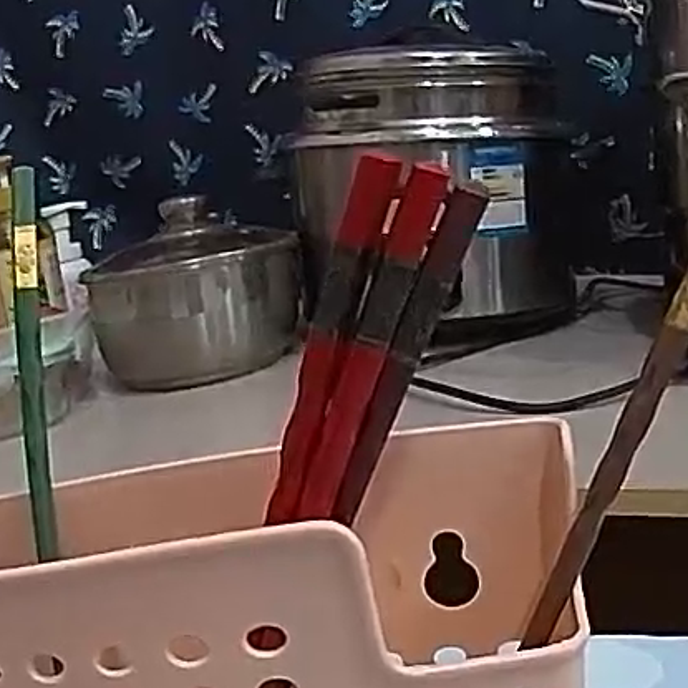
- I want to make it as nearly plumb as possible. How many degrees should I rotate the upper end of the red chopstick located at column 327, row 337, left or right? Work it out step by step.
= Ends: upper column 384, row 154; lower column 277, row 523
Axis, lower to upper (right, down, forward): x=0.25, y=-0.92, z=-0.29
Up: x=-0.14, y=-0.97, z=-0.20
Result: Turn it 22° left.
